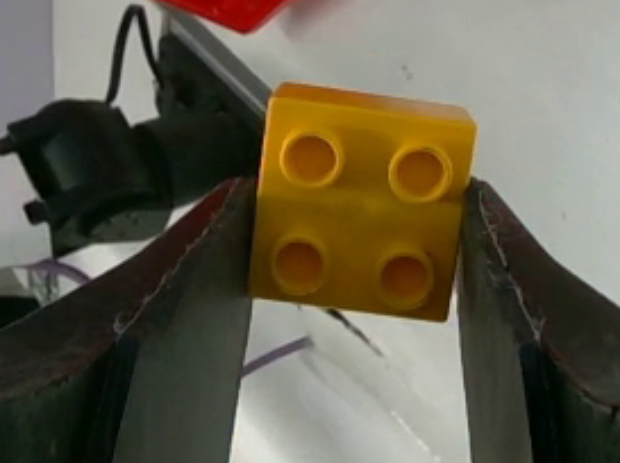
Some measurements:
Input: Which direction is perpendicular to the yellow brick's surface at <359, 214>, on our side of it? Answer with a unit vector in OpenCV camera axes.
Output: x=-0.15, y=0.29, z=-0.94
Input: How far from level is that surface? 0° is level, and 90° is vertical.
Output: 46°
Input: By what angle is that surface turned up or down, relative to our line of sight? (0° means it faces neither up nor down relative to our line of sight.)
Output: Down by 16°
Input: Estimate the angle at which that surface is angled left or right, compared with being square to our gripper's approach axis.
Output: Left by 4°
